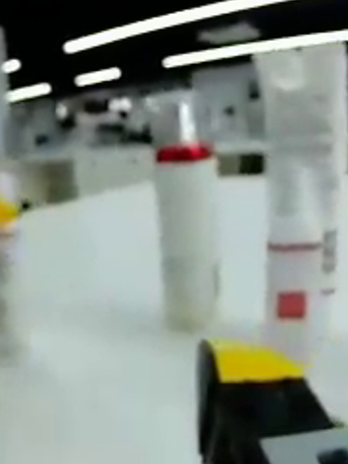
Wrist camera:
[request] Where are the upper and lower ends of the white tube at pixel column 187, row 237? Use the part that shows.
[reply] column 182, row 144 and column 189, row 330
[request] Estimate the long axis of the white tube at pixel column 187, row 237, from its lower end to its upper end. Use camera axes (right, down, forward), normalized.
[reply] (-0.05, -0.97, -0.22)
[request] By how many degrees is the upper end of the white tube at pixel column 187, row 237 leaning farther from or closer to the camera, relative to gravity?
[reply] farther by 1 degree
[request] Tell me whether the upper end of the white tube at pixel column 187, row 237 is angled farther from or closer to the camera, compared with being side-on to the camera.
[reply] closer
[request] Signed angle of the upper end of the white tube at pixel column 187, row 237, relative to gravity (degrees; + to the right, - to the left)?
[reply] 0
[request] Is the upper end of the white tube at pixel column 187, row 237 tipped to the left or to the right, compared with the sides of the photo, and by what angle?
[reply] left by 2 degrees
